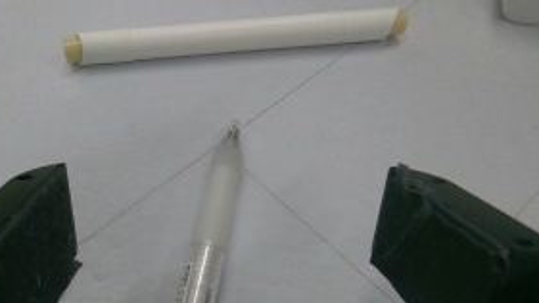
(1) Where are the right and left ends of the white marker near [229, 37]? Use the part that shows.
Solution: [406, 25] and [64, 50]
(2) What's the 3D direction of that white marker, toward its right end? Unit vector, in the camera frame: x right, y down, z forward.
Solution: (0.97, -0.07, 0.21)
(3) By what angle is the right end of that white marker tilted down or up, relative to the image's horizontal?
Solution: up by 4 deg
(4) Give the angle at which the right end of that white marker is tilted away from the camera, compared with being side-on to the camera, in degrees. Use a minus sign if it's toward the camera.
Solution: 9
